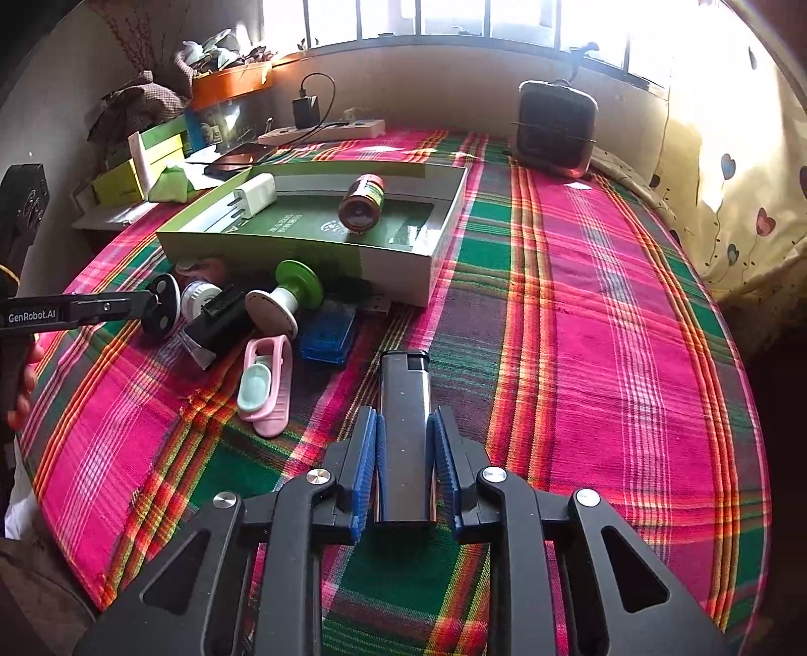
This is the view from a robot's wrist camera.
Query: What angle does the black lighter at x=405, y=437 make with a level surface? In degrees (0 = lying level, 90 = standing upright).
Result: 1°
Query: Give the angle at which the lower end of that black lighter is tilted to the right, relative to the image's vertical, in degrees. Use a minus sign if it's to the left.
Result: 1
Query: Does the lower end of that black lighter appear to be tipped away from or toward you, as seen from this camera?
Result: toward
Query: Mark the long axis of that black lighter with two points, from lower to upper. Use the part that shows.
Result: x=406, y=523 and x=403, y=350
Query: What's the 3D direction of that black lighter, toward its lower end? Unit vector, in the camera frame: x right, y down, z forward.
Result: (0.01, 0.75, -0.66)
